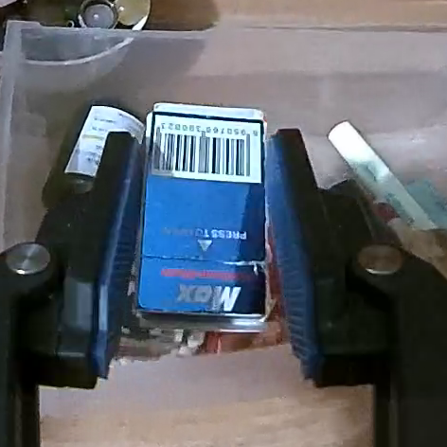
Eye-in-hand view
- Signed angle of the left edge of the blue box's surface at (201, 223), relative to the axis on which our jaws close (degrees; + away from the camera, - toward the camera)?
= -4
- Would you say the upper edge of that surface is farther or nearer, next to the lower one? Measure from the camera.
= Farther.
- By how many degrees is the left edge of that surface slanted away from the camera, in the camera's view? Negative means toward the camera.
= -4
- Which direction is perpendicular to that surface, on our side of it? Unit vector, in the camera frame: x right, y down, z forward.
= x=0.11, y=-0.23, z=-0.97
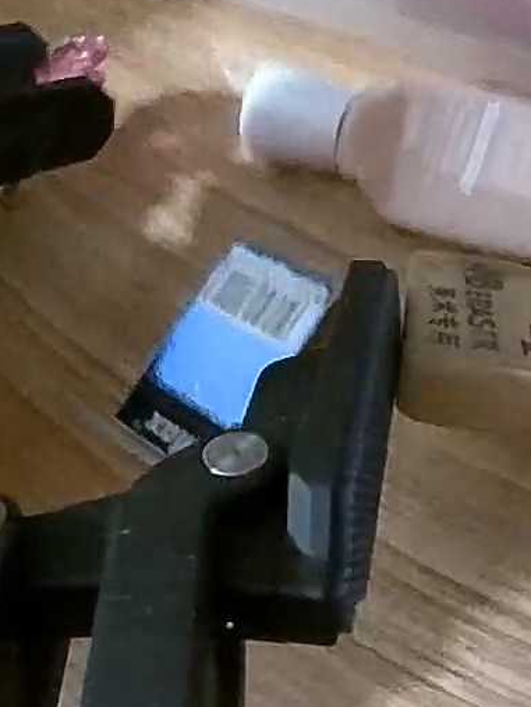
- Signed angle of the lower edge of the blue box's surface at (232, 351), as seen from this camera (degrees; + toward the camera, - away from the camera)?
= 26
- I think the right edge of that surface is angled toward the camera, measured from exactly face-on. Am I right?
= Yes.
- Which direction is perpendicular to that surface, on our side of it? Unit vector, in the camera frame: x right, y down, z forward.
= x=-0.33, y=-0.40, z=-0.86
